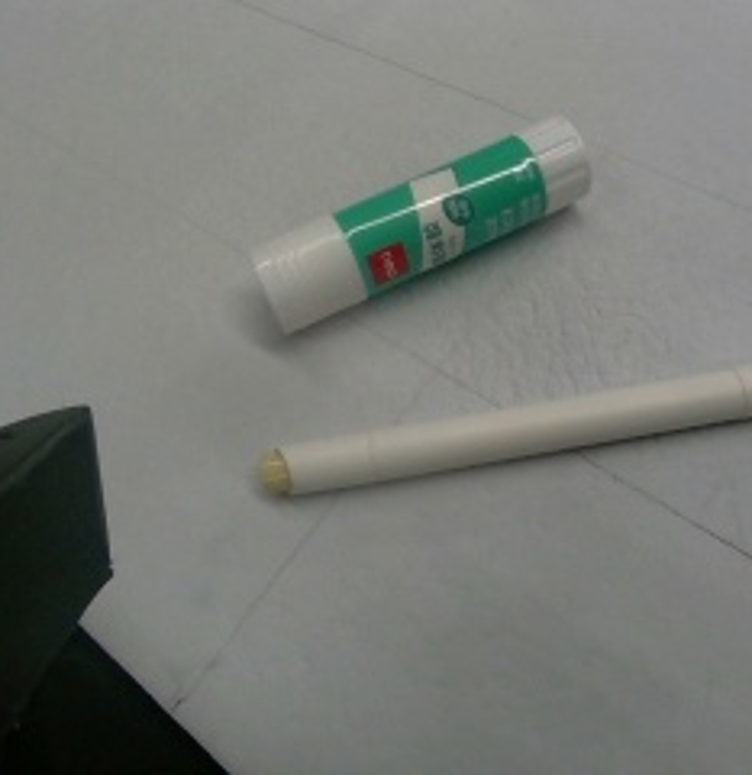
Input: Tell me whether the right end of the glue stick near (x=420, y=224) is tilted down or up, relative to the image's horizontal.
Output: up
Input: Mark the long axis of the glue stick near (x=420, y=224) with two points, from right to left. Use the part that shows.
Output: (x=587, y=146) and (x=264, y=298)
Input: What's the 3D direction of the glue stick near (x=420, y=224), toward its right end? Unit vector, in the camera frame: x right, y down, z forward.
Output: [0.90, -0.44, 0.05]
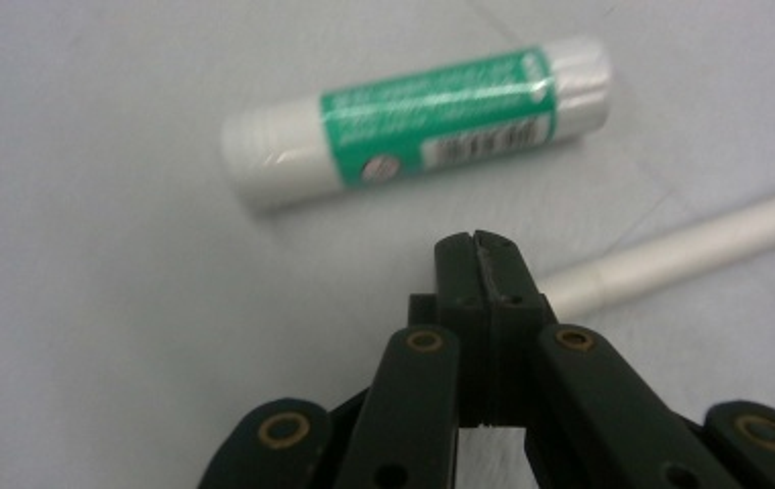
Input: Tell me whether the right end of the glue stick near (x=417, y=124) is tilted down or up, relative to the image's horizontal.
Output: up
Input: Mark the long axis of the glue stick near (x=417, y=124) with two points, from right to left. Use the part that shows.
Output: (x=612, y=77) and (x=229, y=171)
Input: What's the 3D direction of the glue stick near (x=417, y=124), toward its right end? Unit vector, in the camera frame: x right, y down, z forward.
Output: [0.97, -0.24, -0.09]
